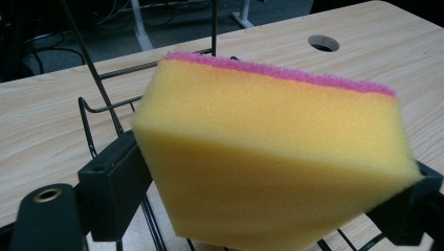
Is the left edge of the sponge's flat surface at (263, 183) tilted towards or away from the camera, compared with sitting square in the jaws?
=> away
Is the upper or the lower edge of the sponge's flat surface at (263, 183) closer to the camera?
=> upper
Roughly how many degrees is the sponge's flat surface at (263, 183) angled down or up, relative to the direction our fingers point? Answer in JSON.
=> {"direction": "down", "degrees": 33}
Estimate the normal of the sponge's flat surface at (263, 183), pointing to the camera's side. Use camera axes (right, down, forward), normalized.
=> x=-0.16, y=0.76, z=-0.63
